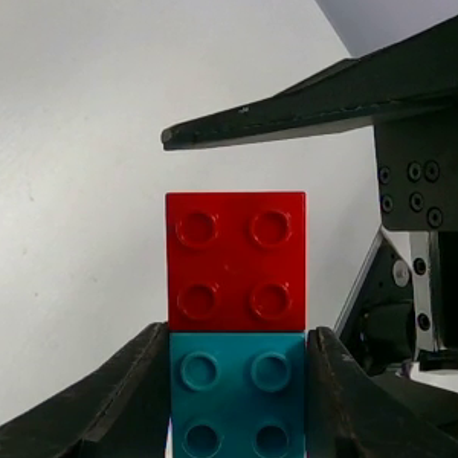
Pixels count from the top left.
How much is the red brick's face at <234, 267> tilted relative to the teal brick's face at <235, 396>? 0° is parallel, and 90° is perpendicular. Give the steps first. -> Normal (right, down, forward): (-0.05, 0.02, -1.00)
Other normal: (-0.03, -0.02, -1.00)
Result: 3°
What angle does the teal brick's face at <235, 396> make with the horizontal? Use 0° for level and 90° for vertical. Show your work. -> Normal (right, down, forward): (-0.03, -0.02, -1.00)
Up: (0.65, -0.17, -0.74)
Result: 44°
